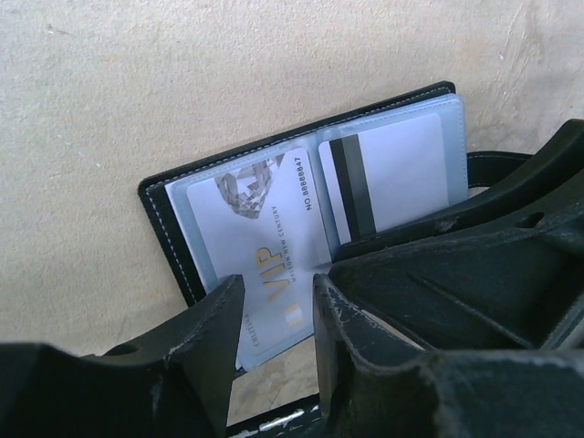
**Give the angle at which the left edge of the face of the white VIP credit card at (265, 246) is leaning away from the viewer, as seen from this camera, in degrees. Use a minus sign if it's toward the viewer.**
-19

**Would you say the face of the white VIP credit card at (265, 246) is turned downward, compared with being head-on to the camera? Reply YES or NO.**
YES

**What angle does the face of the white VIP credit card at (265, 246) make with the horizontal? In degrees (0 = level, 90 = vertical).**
1°

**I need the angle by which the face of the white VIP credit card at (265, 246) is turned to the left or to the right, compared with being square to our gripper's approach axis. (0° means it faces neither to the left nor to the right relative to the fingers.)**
26° to the right

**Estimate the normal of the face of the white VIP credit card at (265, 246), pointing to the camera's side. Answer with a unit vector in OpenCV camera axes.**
x=0.38, y=0.25, z=-0.89

